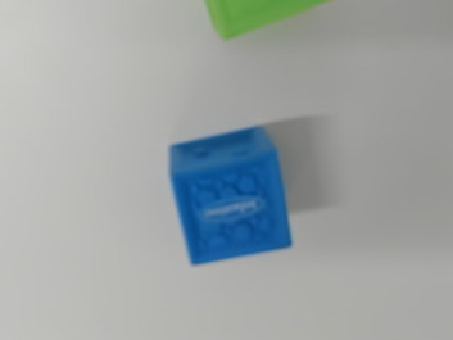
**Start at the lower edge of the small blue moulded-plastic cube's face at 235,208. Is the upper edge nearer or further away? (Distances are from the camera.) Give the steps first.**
Normal (right, down, forward): x=0.10, y=0.26, z=-0.96
Result: Nearer.

